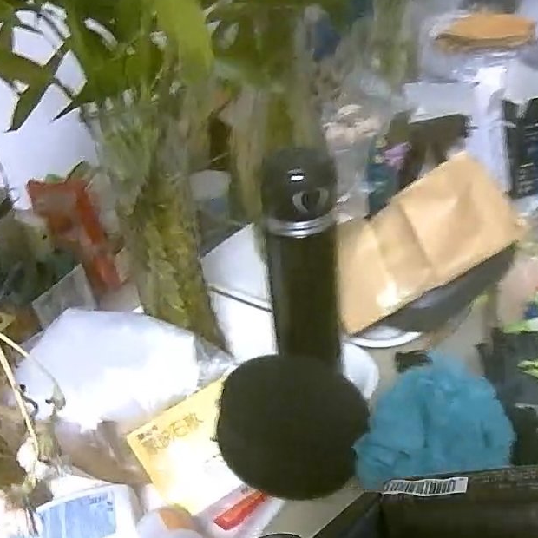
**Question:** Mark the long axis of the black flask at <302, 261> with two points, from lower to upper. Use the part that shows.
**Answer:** <313, 375> and <296, 147>

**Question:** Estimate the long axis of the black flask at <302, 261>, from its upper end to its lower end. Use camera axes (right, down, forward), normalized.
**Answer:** (0.11, 0.84, 0.54)

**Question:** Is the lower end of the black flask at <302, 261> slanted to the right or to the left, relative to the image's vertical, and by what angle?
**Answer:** to the right by 4 deg

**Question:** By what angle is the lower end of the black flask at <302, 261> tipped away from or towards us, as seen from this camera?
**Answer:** away from us by 33 deg

